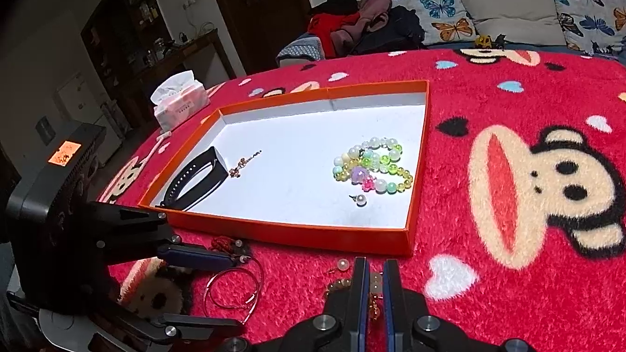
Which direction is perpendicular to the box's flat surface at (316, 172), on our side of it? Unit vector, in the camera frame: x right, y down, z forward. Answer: x=-0.34, y=-0.71, z=-0.62
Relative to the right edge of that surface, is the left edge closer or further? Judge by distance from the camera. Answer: Further.
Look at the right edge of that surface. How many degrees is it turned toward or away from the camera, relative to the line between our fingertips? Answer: 12° toward.
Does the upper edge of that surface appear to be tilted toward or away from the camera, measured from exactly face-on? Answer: Away.
